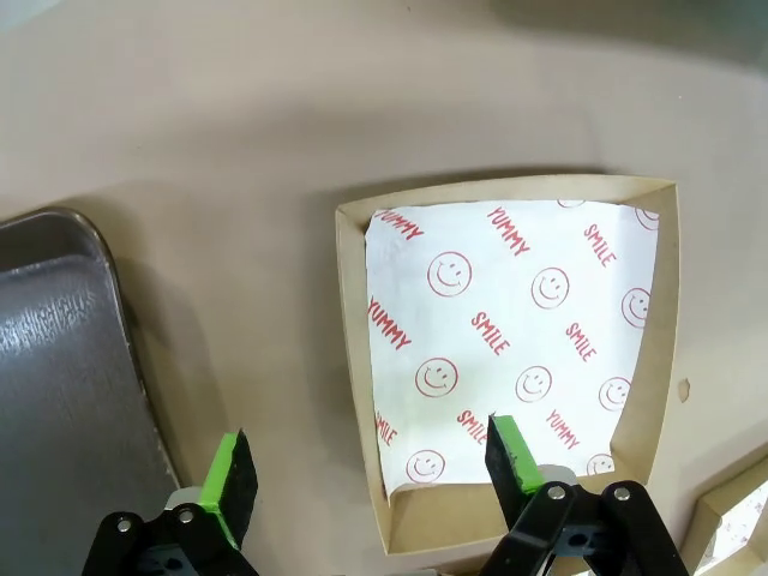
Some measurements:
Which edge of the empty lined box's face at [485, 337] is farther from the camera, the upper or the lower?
Lower.
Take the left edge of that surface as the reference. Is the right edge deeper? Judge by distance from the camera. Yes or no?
Yes.
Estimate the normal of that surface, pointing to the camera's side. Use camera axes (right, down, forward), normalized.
(0.09, 0.20, -0.98)
